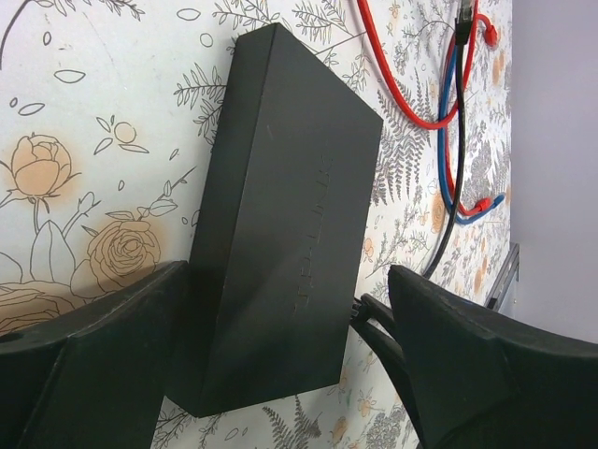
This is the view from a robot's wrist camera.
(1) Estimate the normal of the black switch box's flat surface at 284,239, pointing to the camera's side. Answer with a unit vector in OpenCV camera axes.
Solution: [0.76, 0.08, -0.64]
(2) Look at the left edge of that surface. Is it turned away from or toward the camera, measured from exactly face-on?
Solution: Toward the camera
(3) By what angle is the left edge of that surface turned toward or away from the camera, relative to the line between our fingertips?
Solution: Toward the camera by 49°
